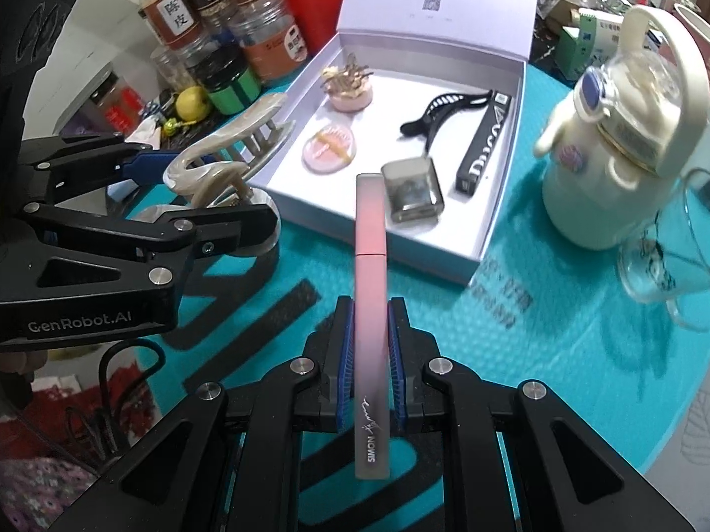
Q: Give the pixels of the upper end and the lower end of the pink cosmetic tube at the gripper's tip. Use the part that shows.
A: (370,174) and (372,479)
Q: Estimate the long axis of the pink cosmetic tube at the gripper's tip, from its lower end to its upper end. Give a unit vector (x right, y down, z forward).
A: (0.01, -0.96, 0.29)
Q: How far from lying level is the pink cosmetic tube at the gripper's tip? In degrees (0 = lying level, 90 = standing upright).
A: 1°
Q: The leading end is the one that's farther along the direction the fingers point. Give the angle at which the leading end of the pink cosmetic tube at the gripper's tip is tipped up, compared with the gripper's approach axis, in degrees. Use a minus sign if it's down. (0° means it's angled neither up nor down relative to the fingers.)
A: 50
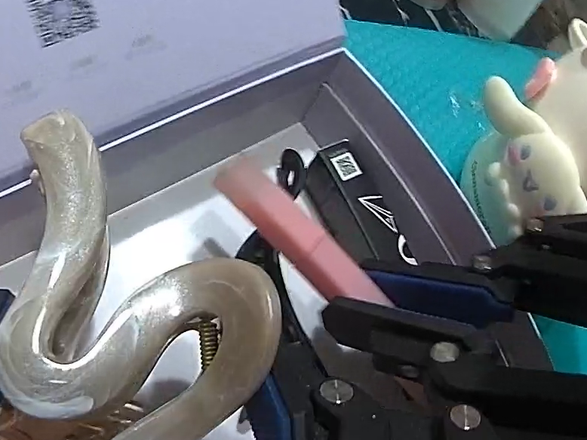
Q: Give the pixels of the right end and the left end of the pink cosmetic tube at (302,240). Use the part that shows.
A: (378,318) and (223,164)
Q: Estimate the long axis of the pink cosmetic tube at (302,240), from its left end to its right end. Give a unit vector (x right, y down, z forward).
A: (0.73, 0.69, 0.00)
